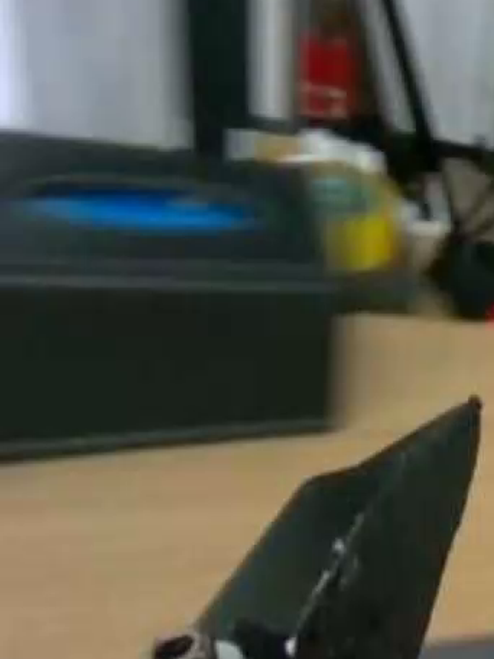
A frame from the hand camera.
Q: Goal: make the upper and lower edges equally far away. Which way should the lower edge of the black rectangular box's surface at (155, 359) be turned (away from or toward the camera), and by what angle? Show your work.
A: Normal (right, down, forward): [0.08, 0.54, -0.84]
Result: turn it 34° toward the camera
